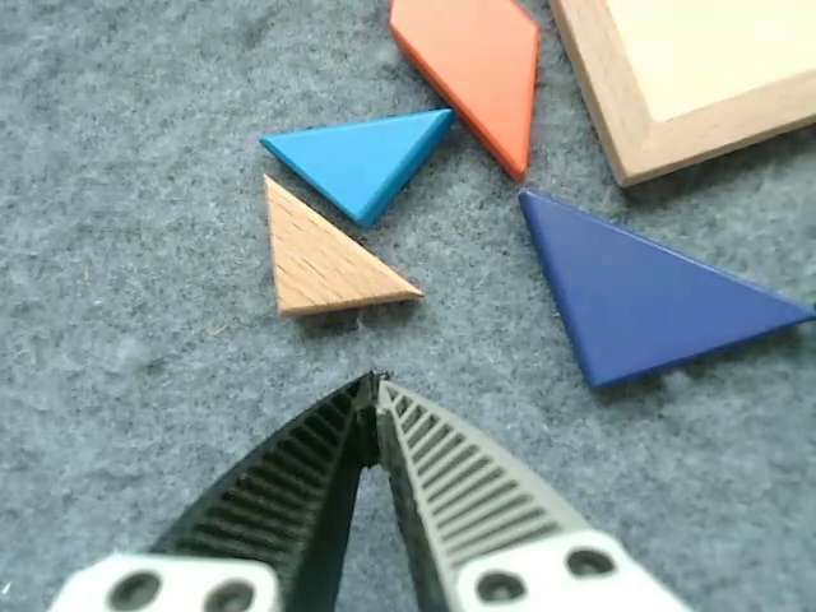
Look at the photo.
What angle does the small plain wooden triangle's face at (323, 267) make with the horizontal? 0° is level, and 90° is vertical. 1°
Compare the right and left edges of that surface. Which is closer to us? The right edge
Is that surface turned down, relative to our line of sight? Nope
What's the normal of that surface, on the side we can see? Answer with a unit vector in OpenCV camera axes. [-0.14, -0.08, -0.99]
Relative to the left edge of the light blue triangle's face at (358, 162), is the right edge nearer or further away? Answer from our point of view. Nearer
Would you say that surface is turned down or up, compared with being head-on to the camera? Up
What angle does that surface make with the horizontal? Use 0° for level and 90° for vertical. 1°
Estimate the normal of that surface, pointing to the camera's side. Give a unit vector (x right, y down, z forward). [-0.17, -0.09, -0.98]
